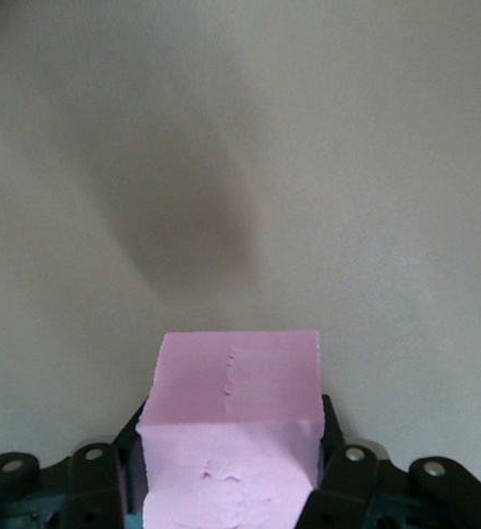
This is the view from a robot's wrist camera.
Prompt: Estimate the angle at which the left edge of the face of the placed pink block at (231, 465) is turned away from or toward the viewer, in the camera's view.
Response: 3 degrees away

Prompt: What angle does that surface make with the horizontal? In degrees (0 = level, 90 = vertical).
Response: 3 degrees

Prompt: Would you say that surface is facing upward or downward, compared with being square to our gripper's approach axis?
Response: down

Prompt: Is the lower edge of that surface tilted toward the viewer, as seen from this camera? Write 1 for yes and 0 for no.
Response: 0

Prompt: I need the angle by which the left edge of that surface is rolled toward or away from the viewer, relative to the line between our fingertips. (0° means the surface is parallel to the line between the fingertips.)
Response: 1 degree toward

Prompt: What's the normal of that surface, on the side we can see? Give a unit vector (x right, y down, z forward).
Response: x=-0.03, y=0.32, z=-0.95

